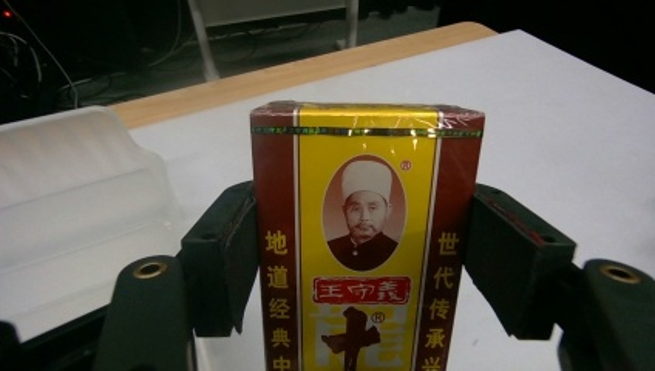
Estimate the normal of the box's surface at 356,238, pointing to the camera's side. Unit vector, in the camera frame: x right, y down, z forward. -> (0.02, 0.27, -0.96)
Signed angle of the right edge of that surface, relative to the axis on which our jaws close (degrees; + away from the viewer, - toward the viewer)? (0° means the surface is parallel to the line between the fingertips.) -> 1
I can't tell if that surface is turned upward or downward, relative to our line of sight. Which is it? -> Down.
